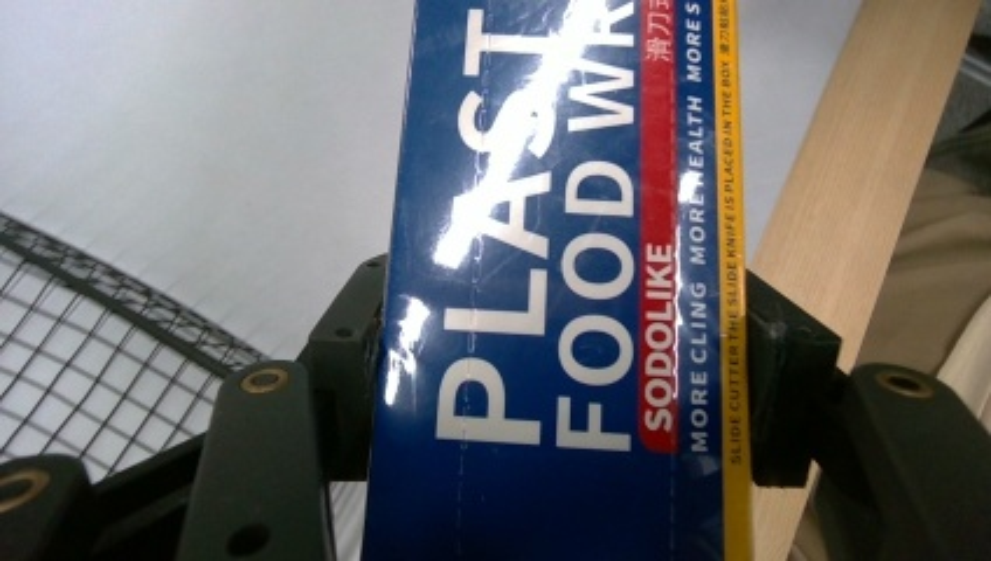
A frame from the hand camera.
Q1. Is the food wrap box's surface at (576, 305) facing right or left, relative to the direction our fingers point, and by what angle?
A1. left by 3 degrees

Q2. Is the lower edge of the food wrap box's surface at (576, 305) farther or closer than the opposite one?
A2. closer

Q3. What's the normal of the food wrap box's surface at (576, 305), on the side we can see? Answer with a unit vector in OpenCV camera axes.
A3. (-0.05, -0.21, -0.98)

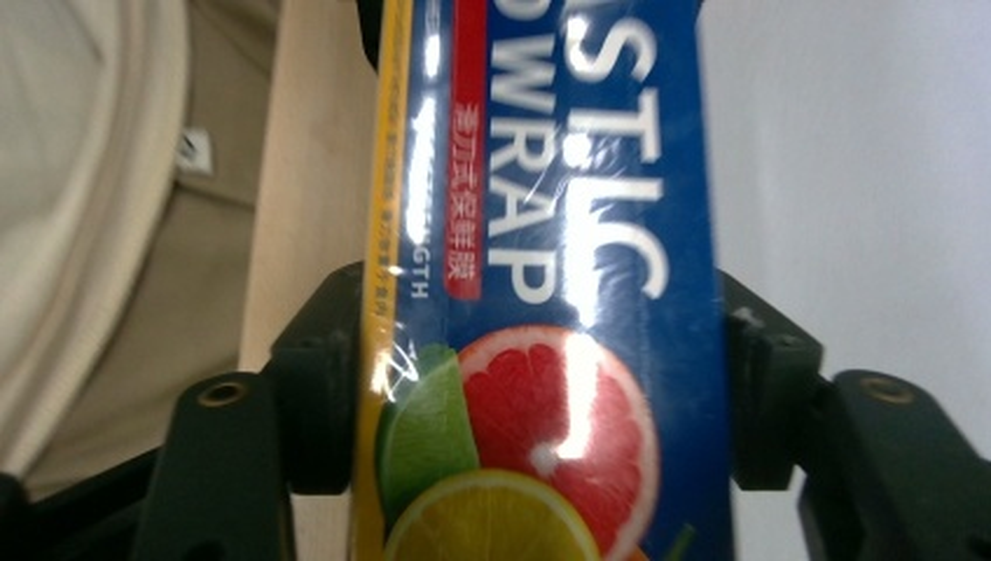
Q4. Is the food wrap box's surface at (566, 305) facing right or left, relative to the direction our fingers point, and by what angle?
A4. right by 3 degrees

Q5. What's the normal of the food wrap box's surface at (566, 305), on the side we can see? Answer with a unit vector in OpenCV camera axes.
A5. (0.06, -0.11, -0.99)

